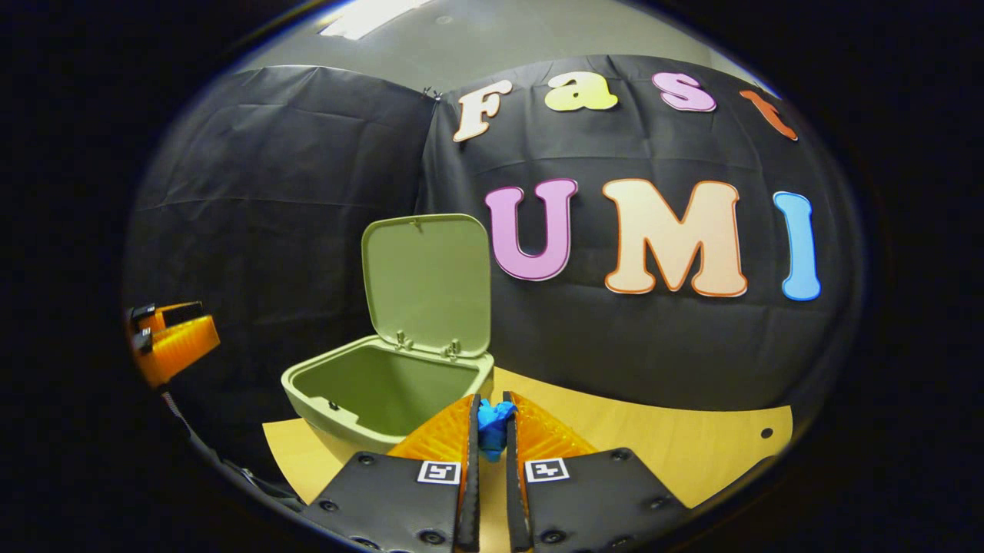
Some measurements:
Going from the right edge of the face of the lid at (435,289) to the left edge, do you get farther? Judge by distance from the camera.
yes
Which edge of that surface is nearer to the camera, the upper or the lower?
upper
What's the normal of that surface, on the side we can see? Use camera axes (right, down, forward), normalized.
x=-0.30, y=0.13, z=-0.94
